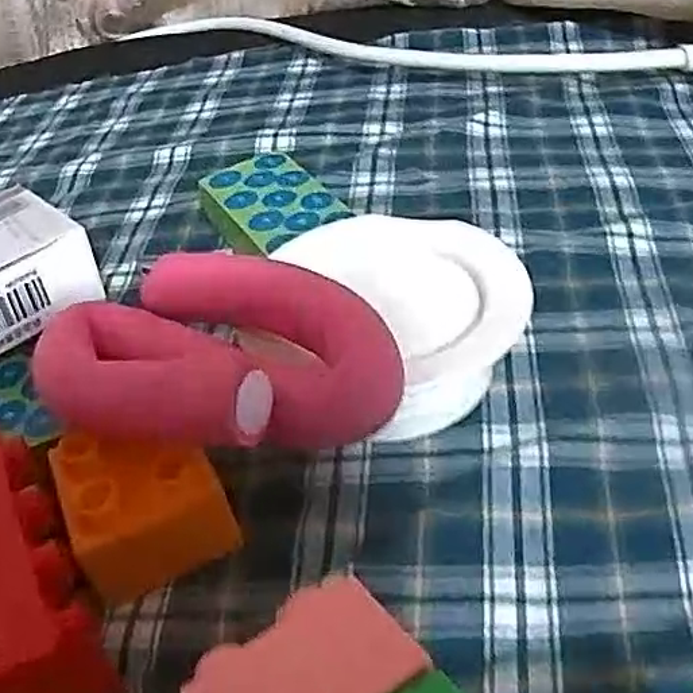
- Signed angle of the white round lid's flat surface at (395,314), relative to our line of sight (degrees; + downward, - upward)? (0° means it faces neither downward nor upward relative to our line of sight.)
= -49
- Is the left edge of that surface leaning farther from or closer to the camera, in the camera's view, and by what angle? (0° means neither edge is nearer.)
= farther by 11 degrees
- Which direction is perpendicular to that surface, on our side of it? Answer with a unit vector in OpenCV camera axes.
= (-0.17, -0.73, -0.67)
